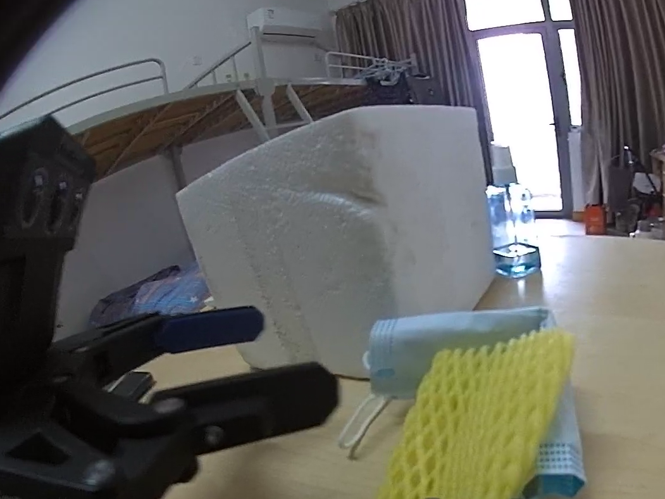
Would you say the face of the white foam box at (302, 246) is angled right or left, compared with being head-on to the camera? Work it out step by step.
Normal (right, down, forward): (-0.57, 0.35, -0.74)
Result: Left.
